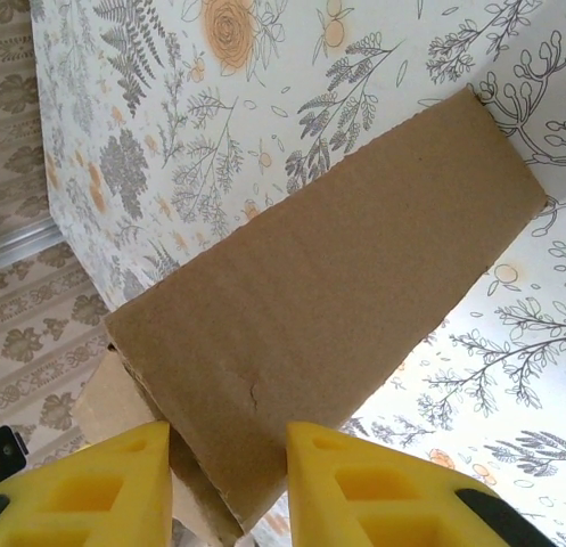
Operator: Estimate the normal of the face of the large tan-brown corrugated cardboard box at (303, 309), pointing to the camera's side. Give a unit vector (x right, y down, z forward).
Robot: [0.46, -0.29, -0.84]
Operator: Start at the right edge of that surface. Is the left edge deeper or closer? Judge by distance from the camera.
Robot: closer
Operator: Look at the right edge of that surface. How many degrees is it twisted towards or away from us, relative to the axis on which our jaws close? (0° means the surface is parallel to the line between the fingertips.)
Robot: away by 20 degrees
